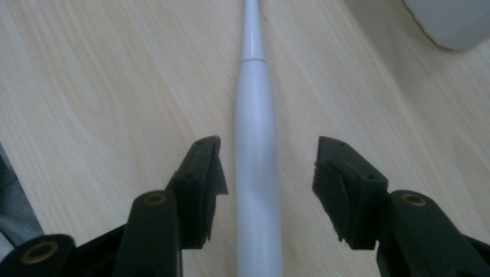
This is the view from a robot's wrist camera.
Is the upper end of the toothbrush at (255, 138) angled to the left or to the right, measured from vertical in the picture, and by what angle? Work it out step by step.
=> Ends: upper (251, 0); lower (259, 276)
Result: 2 degrees left
